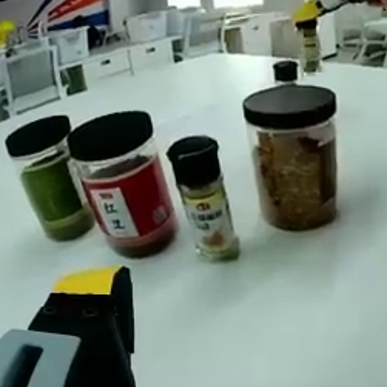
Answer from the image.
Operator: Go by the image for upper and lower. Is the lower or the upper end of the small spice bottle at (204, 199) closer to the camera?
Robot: the upper end
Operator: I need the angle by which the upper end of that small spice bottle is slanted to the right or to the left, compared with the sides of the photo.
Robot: to the left by 16°
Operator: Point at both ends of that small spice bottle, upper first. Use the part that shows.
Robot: (188, 136) and (223, 261)
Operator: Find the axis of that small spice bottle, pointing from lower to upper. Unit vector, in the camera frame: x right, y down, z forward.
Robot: (-0.23, -0.84, -0.48)
